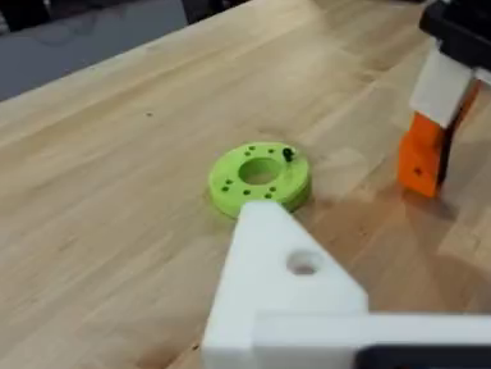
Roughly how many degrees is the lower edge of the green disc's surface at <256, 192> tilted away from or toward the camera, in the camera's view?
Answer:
46° toward.
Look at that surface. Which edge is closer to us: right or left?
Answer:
Right.
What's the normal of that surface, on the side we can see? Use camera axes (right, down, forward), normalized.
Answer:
[-0.15, -0.73, -0.67]
